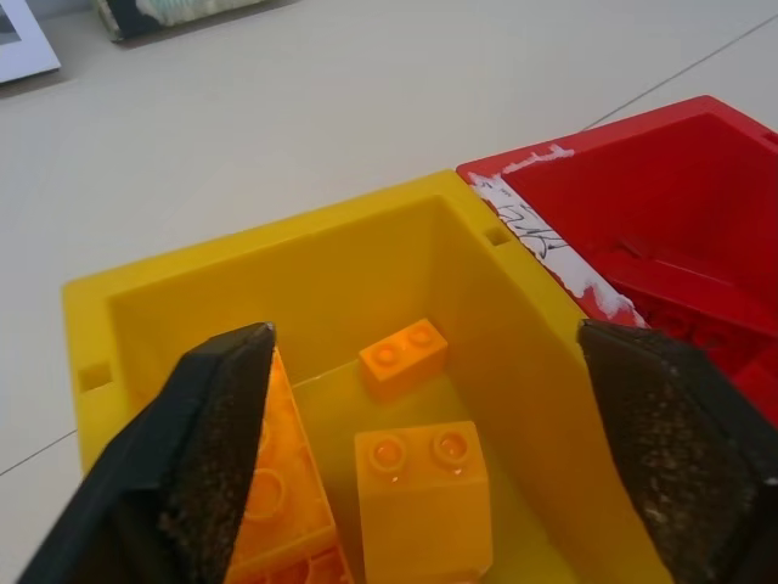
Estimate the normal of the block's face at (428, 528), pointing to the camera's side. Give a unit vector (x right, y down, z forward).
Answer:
[0.06, 0.01, -1.00]
